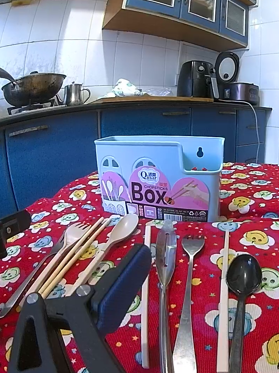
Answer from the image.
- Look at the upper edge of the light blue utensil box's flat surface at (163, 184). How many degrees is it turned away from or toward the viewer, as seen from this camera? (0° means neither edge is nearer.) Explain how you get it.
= Normal (right, down, forward): (-0.40, 0.34, -0.85)
Result: toward the viewer by 21 degrees
